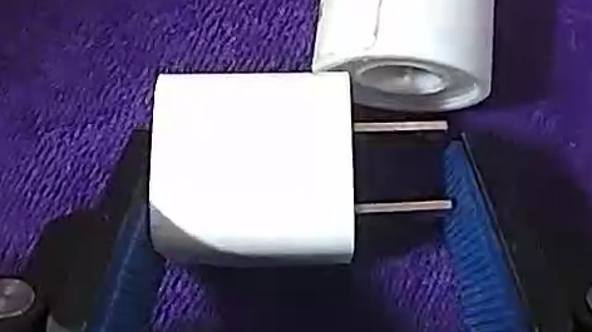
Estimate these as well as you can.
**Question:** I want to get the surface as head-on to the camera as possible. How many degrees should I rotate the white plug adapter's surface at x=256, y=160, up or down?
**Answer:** Turn it down by 18 degrees.

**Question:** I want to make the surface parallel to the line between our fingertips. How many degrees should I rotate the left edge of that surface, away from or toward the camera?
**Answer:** 0 degrees.

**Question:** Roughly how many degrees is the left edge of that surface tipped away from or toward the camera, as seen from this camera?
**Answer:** Away from the camera by 4 degrees.

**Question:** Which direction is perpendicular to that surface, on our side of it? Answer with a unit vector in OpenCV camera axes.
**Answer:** [-0.02, -0.30, -0.96]

